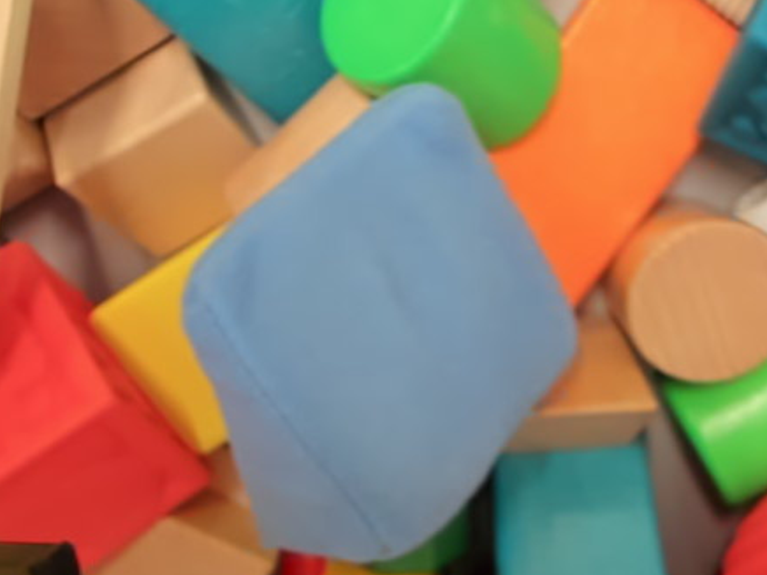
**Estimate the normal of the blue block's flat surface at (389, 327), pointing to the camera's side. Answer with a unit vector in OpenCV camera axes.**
(0.49, -0.08, -0.87)

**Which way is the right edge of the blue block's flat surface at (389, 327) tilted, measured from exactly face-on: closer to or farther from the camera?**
farther from the camera

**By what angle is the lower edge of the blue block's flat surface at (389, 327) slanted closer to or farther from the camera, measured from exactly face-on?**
3 deg closer to the camera

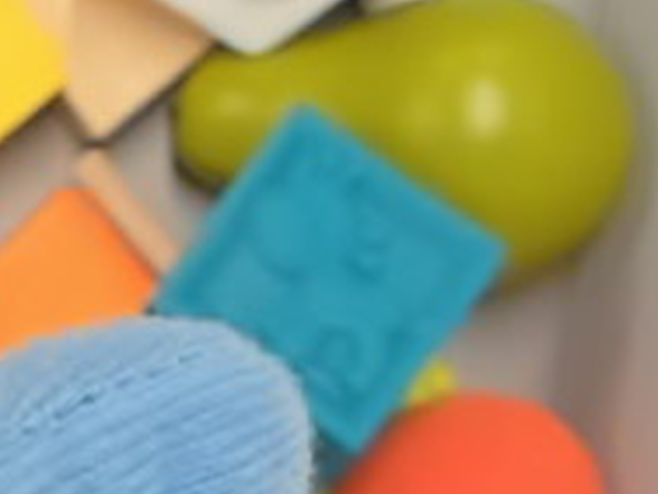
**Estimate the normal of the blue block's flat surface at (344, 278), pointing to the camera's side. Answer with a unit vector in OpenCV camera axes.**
(0.24, -0.40, -0.88)

